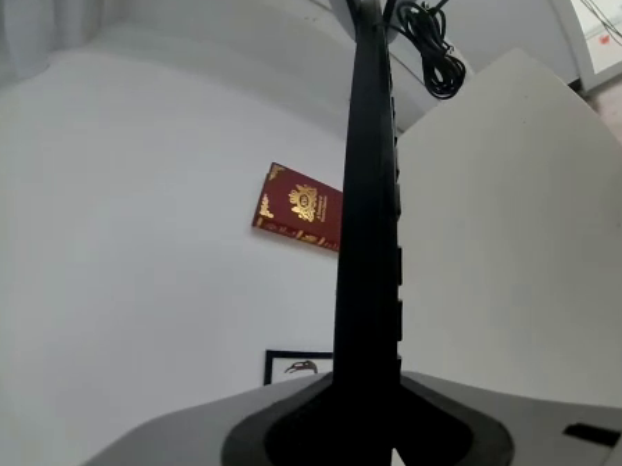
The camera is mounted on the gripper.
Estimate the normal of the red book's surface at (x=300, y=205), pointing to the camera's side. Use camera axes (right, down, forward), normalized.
(0.41, -0.39, -0.82)
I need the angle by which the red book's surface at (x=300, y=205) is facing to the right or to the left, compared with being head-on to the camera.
right by 26°
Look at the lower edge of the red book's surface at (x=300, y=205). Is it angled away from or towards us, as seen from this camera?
towards
